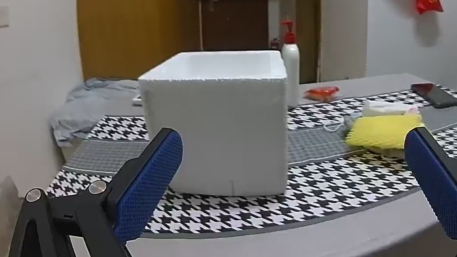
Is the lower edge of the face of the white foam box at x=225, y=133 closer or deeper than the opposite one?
deeper

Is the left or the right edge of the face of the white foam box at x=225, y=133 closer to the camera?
the right edge

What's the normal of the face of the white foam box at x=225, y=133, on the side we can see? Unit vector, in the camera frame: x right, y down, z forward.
[-0.12, 0.44, -0.89]

